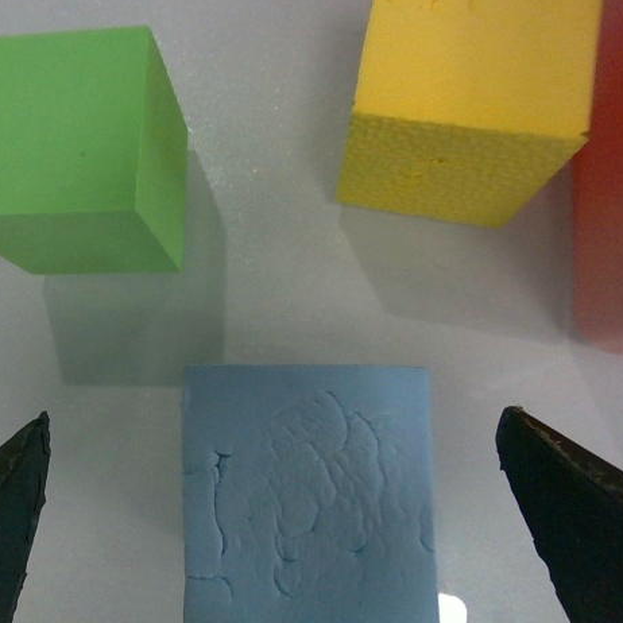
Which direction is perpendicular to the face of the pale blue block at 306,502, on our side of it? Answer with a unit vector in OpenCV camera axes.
[0.10, -0.20, -0.97]

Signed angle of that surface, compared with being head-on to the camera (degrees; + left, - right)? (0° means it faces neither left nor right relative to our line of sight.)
-5

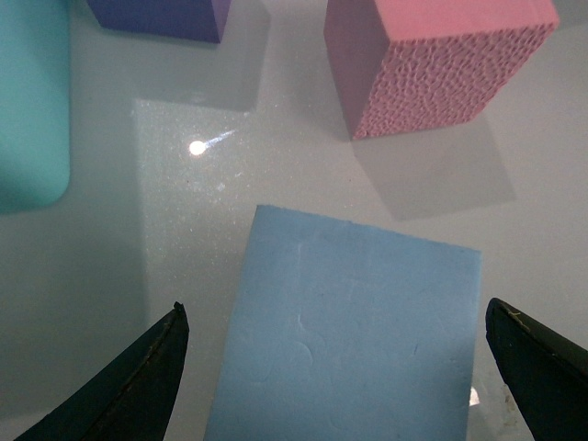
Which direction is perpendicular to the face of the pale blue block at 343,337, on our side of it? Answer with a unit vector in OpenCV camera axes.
[0.05, -0.32, -0.95]

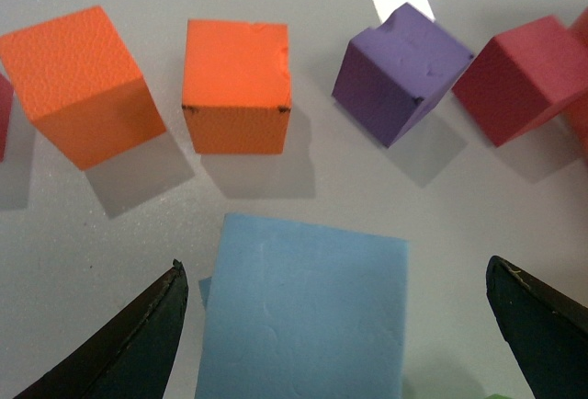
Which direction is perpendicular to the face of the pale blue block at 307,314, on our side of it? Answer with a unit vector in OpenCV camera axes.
[0.10, -0.36, -0.93]

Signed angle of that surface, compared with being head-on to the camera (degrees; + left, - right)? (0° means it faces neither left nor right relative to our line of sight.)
-8

